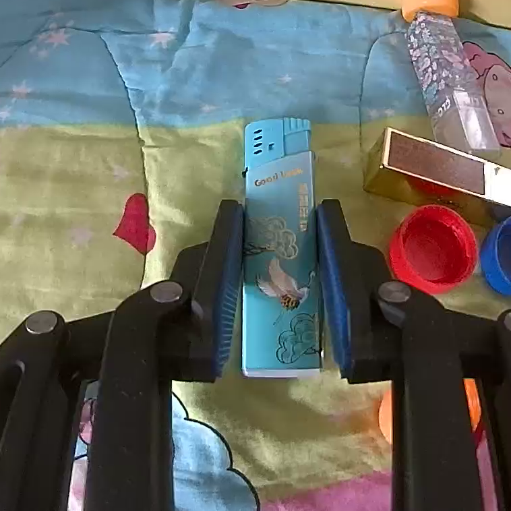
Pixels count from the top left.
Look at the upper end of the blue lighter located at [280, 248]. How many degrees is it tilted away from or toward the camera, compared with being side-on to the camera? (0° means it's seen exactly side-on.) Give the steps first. Ends: upper [276, 118]; lower [285, 377]
Axis, lower to upper (right, down, forward): (-0.01, -0.97, 0.22)
Result: Away by 15°.
